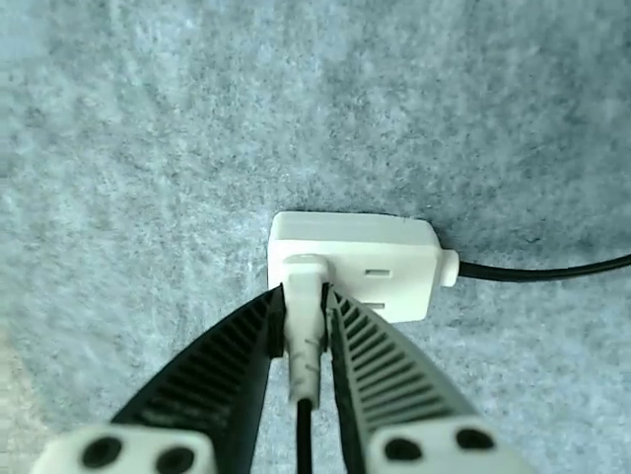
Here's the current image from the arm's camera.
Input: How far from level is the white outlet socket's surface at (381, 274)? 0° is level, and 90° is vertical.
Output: 3°
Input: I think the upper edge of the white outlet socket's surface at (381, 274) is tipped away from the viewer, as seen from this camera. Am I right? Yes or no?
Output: No
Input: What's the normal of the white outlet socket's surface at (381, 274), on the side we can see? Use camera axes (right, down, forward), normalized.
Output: [0.01, 0.49, -0.87]
